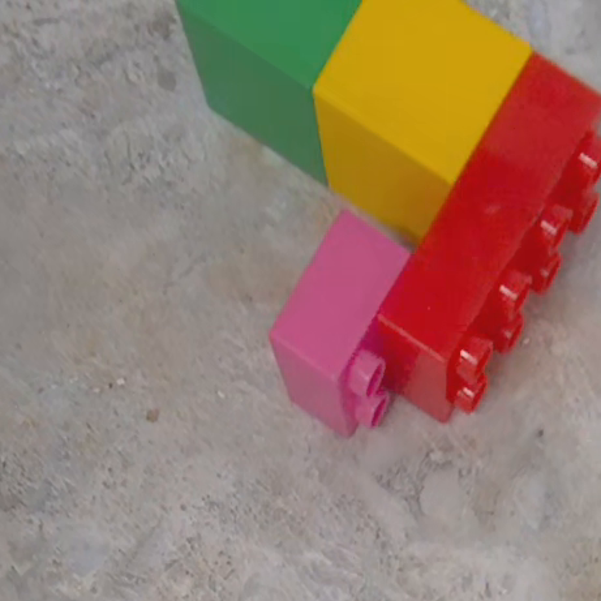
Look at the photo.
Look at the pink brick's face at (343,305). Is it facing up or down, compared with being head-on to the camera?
Up.

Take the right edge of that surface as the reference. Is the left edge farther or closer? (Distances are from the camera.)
Farther.

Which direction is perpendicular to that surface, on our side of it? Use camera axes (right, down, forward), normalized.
[-0.17, -0.44, -0.88]

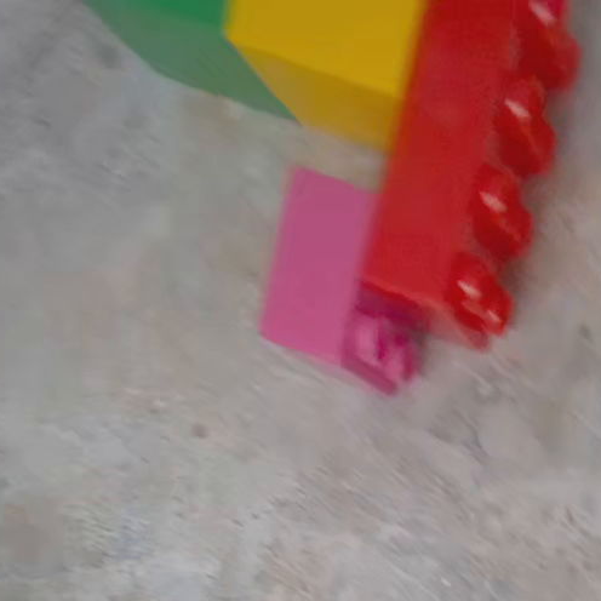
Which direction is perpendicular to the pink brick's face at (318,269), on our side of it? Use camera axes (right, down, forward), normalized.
[-0.47, -0.25, -0.85]

